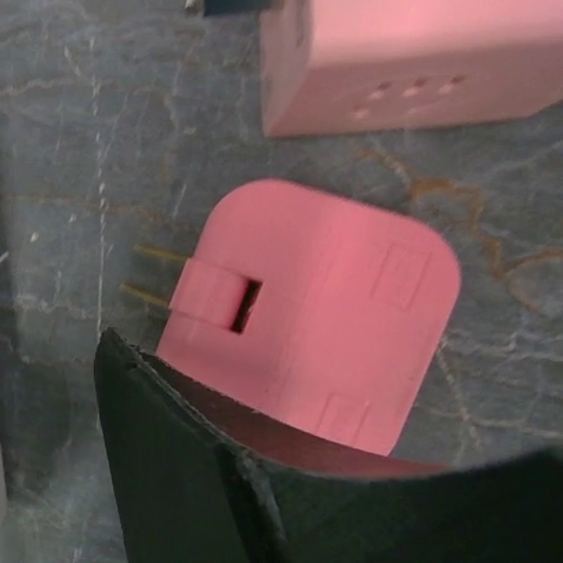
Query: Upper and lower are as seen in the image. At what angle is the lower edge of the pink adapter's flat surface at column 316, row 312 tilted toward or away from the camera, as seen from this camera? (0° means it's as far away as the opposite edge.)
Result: 1° toward the camera
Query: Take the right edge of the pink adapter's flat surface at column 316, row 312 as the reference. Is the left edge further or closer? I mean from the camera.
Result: Closer
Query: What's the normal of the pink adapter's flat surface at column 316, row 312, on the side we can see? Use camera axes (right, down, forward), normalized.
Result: x=0.14, y=-0.06, z=-0.99
